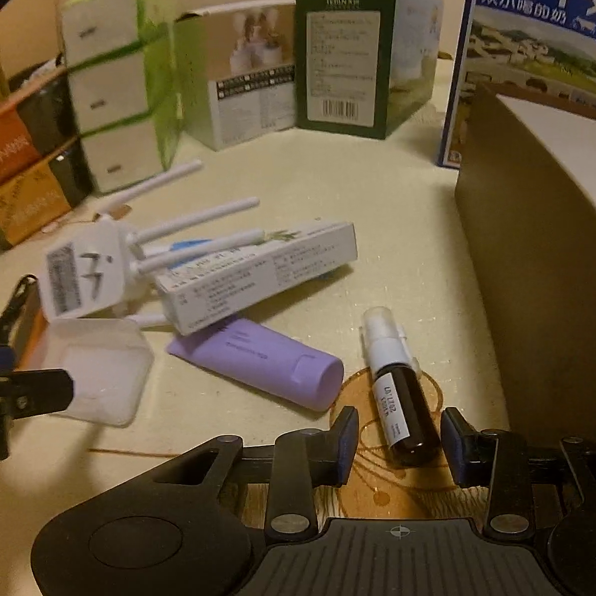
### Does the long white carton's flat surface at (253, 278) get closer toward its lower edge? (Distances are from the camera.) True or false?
False

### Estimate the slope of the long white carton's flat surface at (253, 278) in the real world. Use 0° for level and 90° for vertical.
69°

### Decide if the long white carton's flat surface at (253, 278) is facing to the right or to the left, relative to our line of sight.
To the right

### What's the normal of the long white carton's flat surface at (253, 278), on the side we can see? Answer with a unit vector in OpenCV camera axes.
x=0.50, y=0.24, z=-0.83

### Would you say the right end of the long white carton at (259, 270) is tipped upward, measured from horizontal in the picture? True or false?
True

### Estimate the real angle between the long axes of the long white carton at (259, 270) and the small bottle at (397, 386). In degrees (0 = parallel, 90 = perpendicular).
60°

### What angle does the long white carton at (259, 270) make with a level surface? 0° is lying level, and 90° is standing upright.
6°

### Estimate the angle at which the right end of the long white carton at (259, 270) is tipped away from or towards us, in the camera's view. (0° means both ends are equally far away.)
21° away from us

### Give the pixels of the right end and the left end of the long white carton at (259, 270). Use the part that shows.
(356, 234) and (165, 312)

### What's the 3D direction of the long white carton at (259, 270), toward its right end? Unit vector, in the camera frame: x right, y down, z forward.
x=0.84, y=-0.37, z=0.40

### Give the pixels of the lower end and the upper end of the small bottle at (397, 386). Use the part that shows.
(421, 465) and (373, 308)

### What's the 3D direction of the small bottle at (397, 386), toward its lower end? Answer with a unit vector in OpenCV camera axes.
x=0.06, y=0.65, z=-0.76

